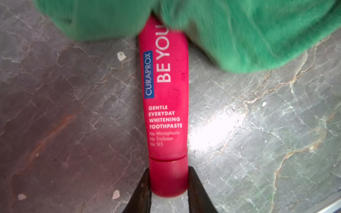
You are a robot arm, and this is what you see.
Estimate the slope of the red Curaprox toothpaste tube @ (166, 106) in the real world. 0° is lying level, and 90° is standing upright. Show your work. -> Ends: lower (170, 196); upper (162, 15)
Axis, upper to lower (right, down, forward): [0.05, 1.00, -0.07]
Up: [0.08, 0.08, -0.99]
Result: 9 deg
